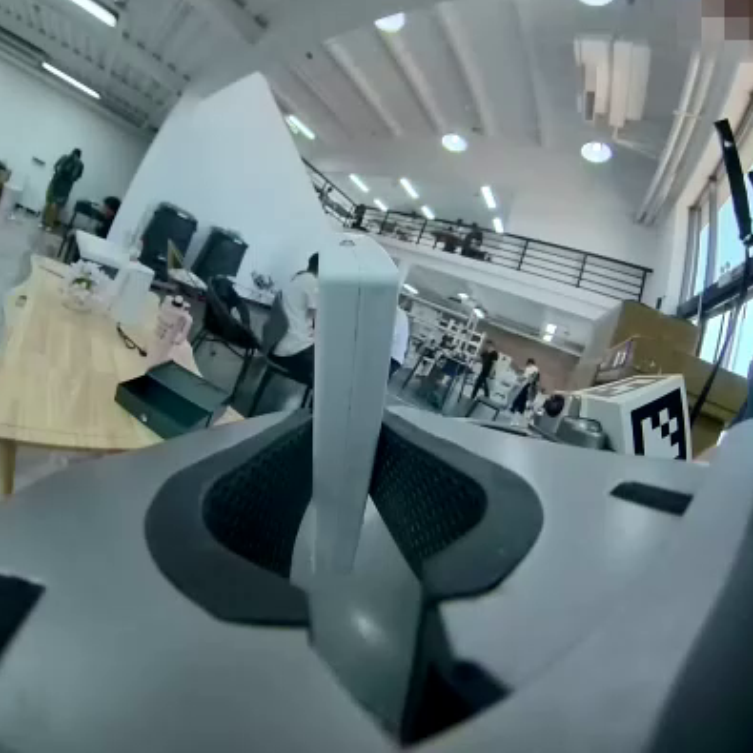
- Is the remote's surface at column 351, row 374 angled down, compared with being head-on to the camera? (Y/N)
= Y
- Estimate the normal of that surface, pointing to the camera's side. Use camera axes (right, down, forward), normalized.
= (0.14, 0.57, -0.81)
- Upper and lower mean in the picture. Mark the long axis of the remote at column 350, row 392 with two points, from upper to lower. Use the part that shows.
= column 365, row 233 and column 326, row 570
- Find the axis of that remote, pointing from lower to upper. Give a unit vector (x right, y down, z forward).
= (0.12, -0.83, -0.54)
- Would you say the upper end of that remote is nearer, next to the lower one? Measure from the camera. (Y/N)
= Y
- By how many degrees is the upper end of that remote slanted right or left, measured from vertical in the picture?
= 7 degrees right
